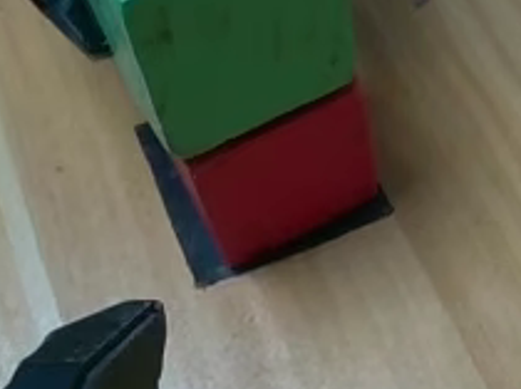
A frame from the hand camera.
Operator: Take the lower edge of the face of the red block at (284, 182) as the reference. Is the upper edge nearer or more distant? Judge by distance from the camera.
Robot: Nearer.
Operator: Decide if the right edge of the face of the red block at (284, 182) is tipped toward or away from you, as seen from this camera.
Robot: Away.
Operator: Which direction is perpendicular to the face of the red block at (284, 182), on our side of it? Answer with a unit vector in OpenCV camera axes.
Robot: [0.40, 0.68, -0.61]
